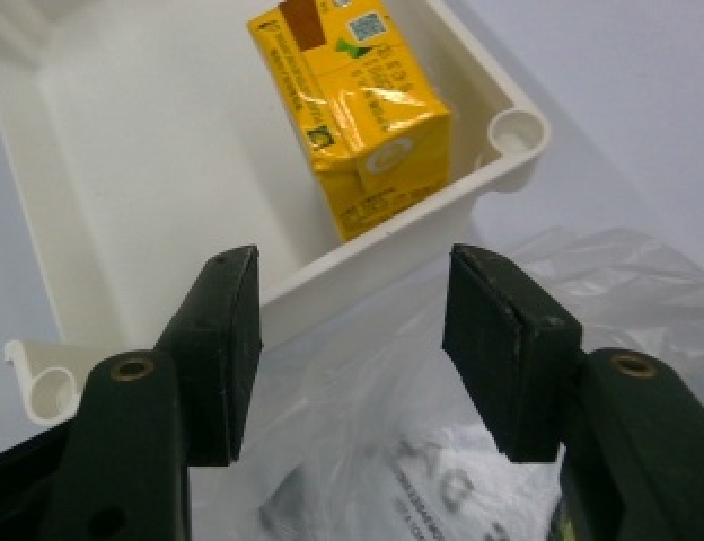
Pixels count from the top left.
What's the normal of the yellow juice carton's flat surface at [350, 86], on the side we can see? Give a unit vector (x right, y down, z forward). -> [-0.09, -0.21, -0.97]
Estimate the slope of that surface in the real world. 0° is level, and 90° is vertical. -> 7°
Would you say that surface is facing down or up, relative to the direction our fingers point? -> up
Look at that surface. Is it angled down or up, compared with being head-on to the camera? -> up
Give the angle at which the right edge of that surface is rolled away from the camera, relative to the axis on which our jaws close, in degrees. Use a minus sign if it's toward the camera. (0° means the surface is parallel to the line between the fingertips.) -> -9
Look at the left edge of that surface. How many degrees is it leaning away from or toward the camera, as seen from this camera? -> 7° away from the camera
